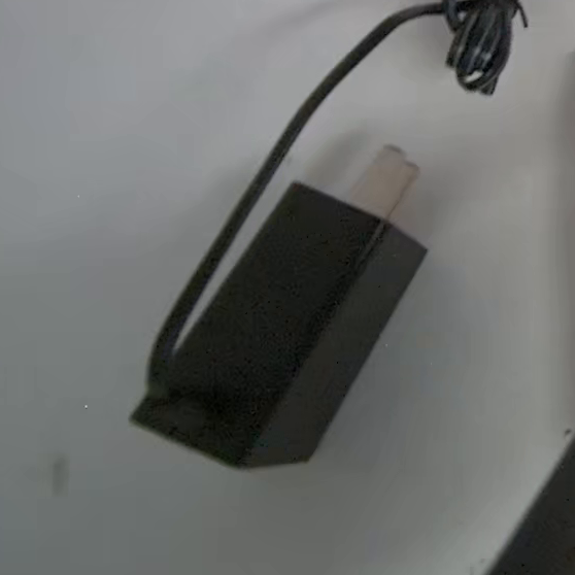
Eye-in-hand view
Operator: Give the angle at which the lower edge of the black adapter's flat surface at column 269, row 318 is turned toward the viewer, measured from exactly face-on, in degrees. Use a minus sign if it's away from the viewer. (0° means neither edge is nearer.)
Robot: 9
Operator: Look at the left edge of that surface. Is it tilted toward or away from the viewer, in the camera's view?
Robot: Away.
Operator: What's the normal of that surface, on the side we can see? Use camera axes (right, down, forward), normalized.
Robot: x=-0.36, y=-0.18, z=-0.91
